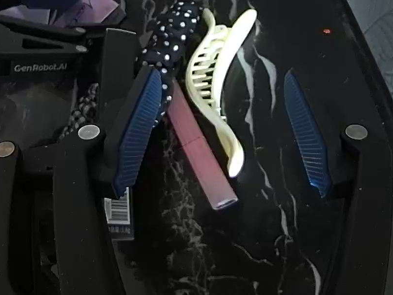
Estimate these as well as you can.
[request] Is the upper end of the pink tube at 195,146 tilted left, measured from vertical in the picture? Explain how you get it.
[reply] Ends: upper 166,83; lower 227,207
Result: Yes.
